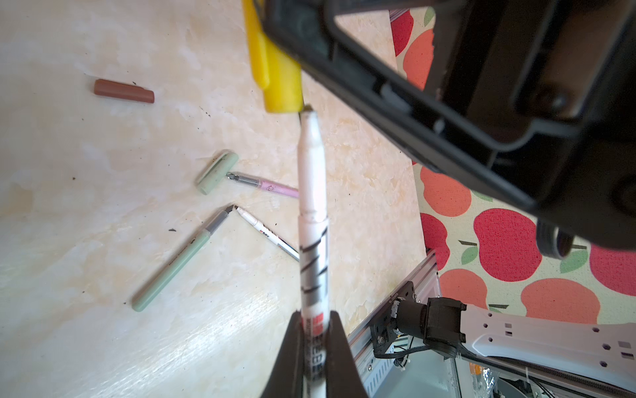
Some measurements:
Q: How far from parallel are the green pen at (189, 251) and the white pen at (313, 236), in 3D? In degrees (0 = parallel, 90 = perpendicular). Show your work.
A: Ends: lower (134, 310); upper (232, 204)
Axis, upper to lower (right, down, forward): x=-0.49, y=0.68, z=-0.54
Other ends: upper (311, 105); lower (316, 397)
Other axis, lower to upper: x=-0.02, y=-0.98, z=-0.19
Result: 56 deg.
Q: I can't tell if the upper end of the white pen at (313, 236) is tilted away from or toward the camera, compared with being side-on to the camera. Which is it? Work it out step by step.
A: Ends: upper (311, 105); lower (316, 397)
Axis, lower to upper (right, down, forward): x=-0.02, y=-0.98, z=-0.19
Result: Toward.
